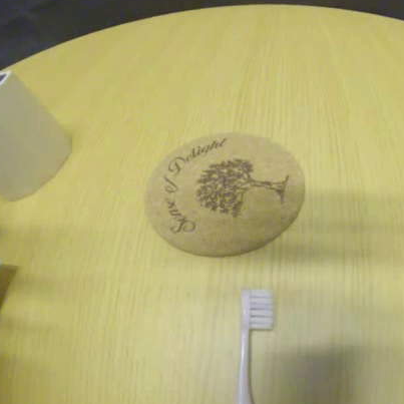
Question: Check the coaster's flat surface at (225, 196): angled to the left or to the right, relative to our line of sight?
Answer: To the left

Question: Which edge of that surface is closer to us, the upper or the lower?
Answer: The lower edge

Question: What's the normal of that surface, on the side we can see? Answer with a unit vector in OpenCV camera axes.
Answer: x=-0.21, y=-0.55, z=-0.81

